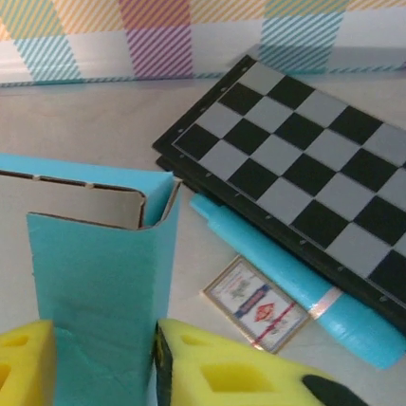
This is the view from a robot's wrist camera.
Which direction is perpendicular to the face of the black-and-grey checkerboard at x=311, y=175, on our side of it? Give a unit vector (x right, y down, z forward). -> [-0.01, -0.42, -0.91]
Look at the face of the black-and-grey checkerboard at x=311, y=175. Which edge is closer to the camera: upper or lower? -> the lower edge
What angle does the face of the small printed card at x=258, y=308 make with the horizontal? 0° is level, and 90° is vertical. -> 0 degrees
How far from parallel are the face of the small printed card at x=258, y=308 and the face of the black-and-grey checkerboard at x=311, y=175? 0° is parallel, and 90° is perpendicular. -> 0 degrees
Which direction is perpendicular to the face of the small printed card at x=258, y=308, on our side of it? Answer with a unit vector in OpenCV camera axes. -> [-0.01, -0.42, -0.91]
